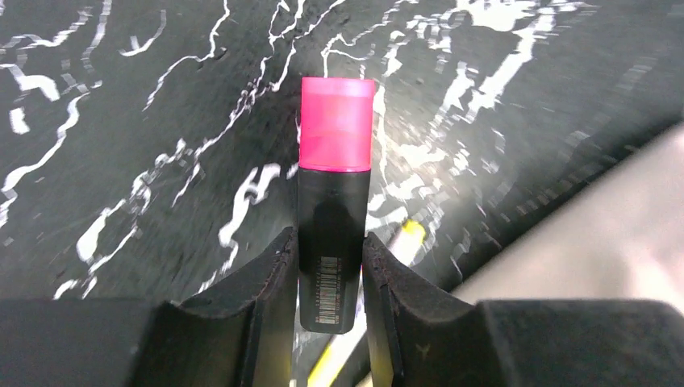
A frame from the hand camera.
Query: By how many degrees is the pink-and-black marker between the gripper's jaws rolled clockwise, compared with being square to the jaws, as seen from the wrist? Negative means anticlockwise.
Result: 3
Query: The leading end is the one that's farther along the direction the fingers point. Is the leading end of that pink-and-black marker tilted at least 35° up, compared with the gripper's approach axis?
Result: Yep.
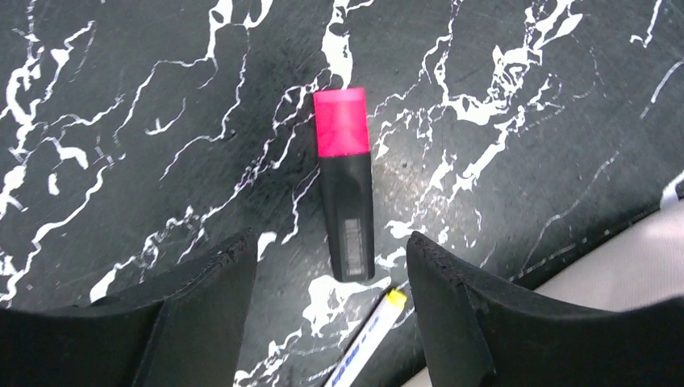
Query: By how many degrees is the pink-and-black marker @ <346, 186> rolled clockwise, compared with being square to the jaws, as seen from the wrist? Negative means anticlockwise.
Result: -5
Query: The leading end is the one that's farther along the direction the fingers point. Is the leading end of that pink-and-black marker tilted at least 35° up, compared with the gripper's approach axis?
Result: Yep.
